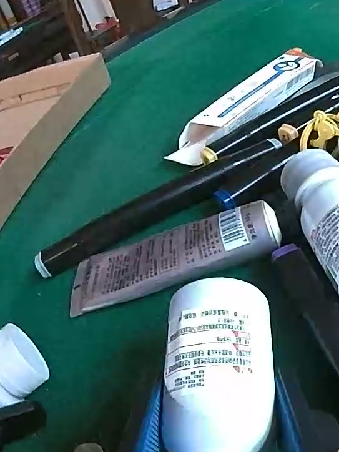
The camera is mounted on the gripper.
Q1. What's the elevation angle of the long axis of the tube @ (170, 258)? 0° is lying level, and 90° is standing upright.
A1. 10 degrees

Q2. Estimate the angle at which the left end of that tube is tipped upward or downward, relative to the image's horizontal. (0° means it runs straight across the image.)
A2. down by 19 degrees

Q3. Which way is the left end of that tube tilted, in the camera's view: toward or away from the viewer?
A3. away

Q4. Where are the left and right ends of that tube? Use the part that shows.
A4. (63, 295) and (278, 223)

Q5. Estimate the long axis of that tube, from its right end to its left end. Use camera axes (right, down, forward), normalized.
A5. x=-0.87, y=0.32, z=0.38

